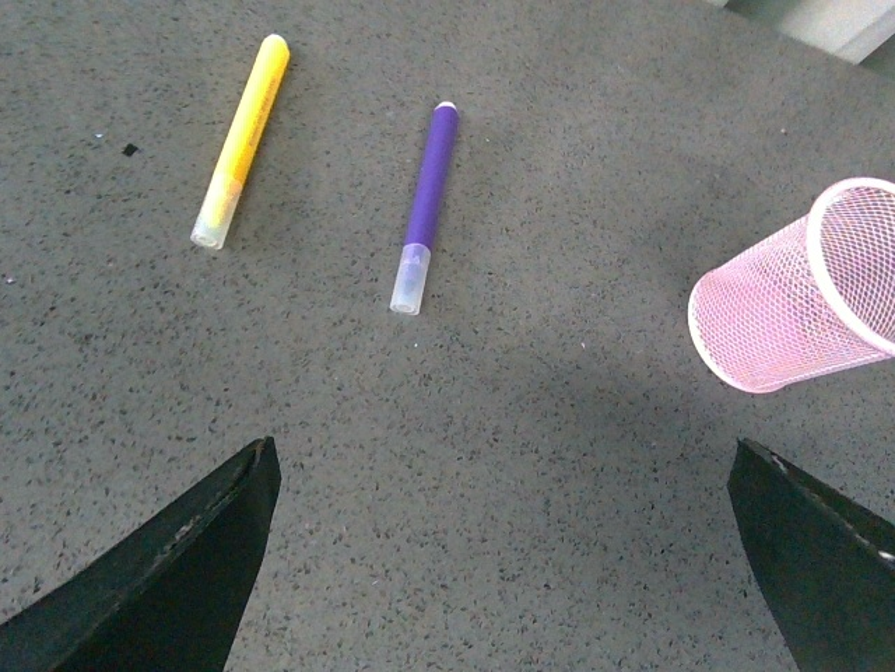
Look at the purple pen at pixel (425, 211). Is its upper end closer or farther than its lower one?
Farther.
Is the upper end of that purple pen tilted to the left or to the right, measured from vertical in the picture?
Right.
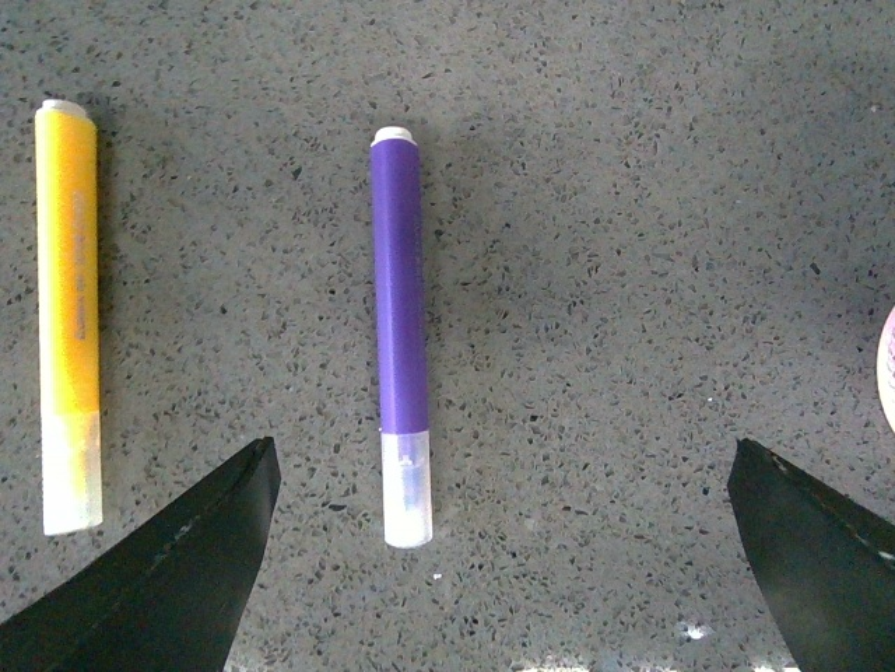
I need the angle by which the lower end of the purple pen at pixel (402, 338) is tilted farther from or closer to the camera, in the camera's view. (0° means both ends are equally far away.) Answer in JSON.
{"direction": "closer", "degrees": 6}
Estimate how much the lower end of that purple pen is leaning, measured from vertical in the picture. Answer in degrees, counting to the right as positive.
3
